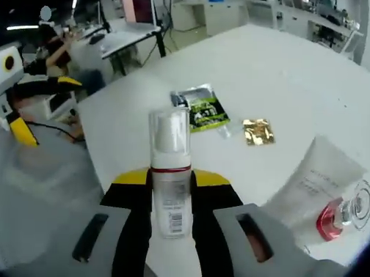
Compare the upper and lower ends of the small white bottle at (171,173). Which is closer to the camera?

upper

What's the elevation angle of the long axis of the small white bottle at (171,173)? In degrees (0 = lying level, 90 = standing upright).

48°

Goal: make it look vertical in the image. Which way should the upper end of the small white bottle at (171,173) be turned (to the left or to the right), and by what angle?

turn it right by 3°

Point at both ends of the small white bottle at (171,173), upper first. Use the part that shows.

(168,108) and (174,237)

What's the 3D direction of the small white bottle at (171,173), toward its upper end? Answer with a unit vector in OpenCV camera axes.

(-0.03, -0.98, -0.21)

